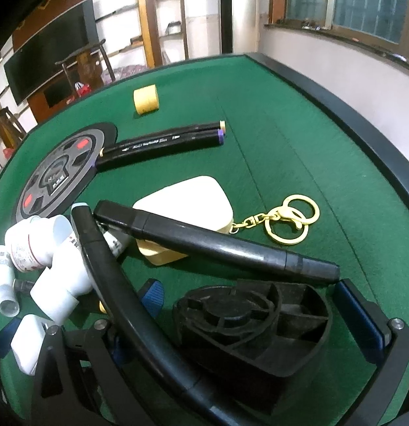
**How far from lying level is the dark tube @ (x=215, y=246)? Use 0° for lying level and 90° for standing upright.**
13°

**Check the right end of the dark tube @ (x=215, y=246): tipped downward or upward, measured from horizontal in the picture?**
downward

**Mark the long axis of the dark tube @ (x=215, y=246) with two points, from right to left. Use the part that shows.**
(x=339, y=277) and (x=95, y=206)

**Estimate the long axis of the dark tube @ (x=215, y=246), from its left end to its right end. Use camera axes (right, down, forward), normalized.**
(0.95, 0.28, -0.13)

